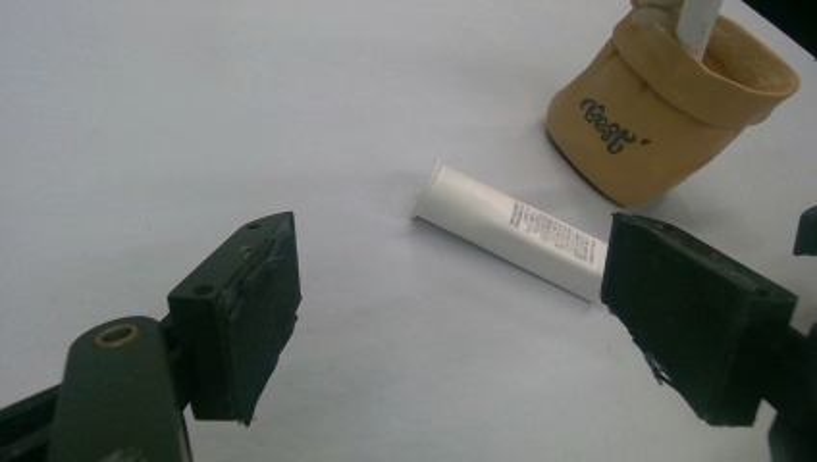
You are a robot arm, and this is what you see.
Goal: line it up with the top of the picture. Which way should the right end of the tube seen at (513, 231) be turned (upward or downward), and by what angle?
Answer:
turn it up by 26°
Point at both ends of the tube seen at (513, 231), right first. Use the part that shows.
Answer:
(610, 278) and (424, 189)
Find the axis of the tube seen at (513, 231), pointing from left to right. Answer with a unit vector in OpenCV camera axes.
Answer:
x=0.90, y=0.43, z=0.02
